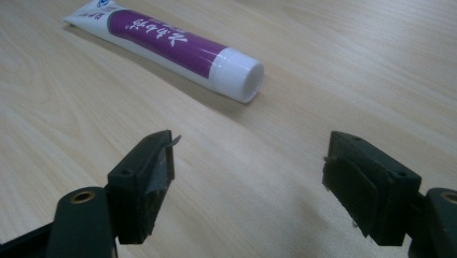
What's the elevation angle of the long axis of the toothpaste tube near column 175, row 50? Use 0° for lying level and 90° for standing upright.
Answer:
3 deg.
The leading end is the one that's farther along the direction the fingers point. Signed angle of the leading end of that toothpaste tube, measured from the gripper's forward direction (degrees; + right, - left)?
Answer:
-57
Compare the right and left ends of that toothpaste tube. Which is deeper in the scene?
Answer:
Left.
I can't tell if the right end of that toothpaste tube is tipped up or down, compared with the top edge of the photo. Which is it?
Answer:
Down.
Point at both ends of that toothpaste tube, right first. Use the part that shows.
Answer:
column 259, row 87 and column 68, row 4
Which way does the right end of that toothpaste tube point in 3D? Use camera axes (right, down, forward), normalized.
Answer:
[0.80, 0.44, -0.40]
